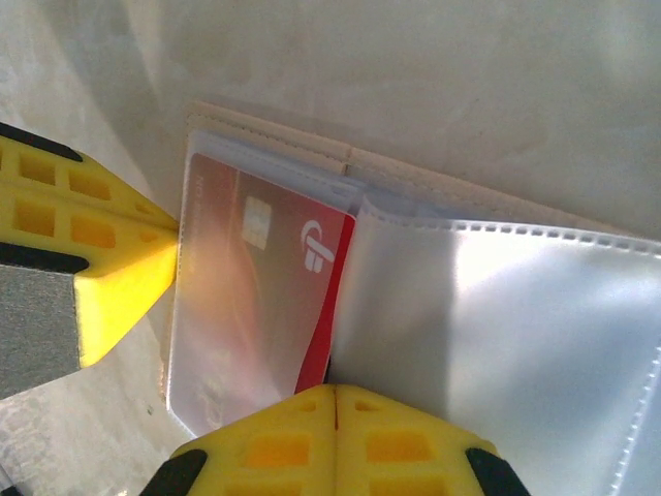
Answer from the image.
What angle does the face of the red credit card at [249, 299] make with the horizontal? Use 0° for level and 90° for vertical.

2°

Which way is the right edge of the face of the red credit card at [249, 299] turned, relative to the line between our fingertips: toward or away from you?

toward me

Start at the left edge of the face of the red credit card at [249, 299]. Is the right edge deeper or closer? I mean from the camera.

closer

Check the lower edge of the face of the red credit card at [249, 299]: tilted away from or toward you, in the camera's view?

away from me

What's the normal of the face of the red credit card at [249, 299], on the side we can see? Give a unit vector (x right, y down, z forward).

(-0.61, 0.14, -0.78)

